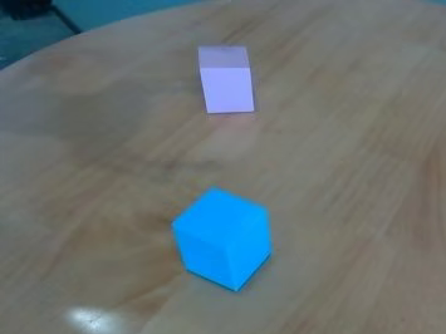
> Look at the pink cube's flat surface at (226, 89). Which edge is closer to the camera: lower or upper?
upper
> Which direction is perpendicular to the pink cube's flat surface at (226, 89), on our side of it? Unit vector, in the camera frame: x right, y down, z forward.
[0.02, 0.61, -0.80]
